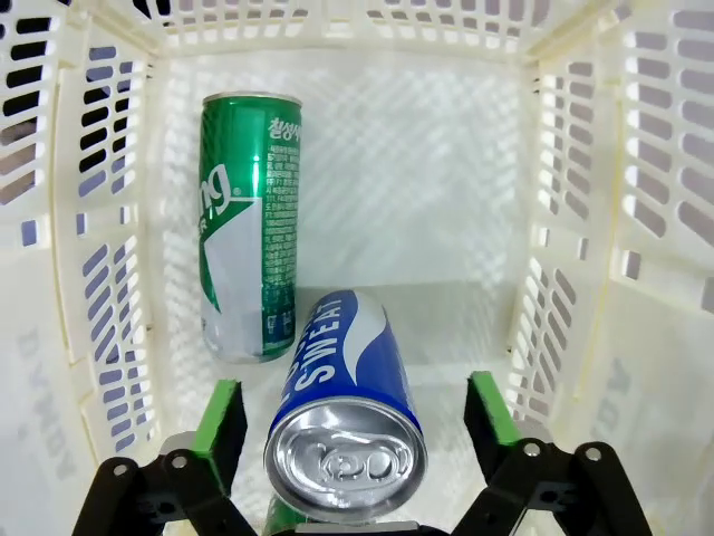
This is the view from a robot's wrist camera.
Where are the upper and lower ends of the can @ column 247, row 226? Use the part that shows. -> column 252, row 92 and column 250, row 360
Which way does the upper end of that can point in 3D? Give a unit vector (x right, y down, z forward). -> [0.06, -0.96, -0.27]
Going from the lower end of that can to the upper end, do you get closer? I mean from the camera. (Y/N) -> Y
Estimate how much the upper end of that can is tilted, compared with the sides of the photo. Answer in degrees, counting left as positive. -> 0
